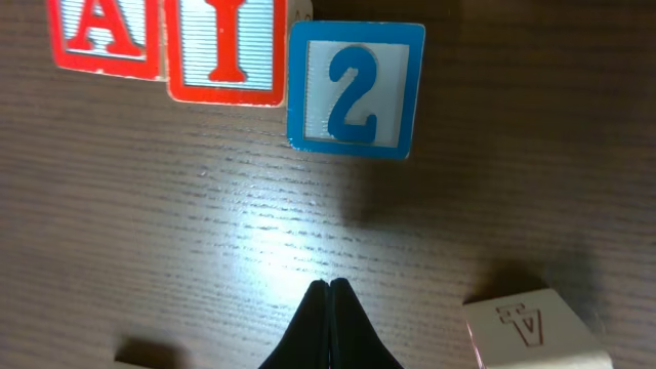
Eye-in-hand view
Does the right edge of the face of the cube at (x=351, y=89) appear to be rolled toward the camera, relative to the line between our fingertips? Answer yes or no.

yes

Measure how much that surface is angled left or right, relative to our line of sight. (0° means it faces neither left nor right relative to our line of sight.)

left by 5°

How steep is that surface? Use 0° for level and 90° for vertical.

1°

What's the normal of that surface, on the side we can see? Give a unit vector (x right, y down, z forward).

x=-0.15, y=0.28, z=-0.95

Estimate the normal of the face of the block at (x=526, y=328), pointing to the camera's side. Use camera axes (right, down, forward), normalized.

x=-0.35, y=-0.91, z=-0.24

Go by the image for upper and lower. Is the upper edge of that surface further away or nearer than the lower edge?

further away

